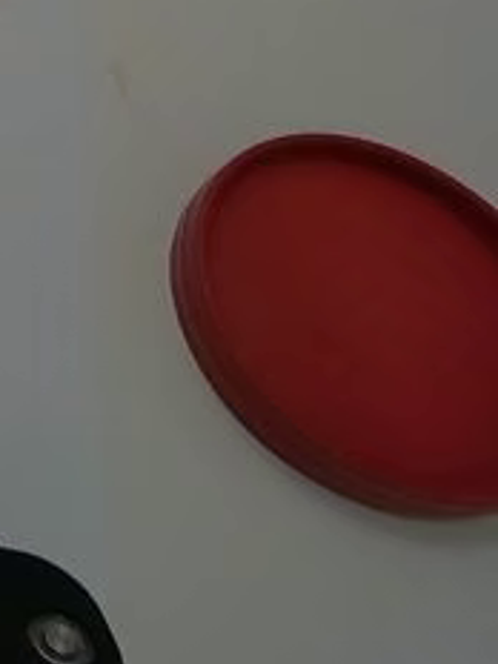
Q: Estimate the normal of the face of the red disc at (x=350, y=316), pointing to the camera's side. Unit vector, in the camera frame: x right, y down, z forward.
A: x=0.51, y=-0.32, z=-0.80
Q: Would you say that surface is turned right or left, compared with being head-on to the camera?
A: Right.
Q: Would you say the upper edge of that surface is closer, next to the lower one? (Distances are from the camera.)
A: Nope.
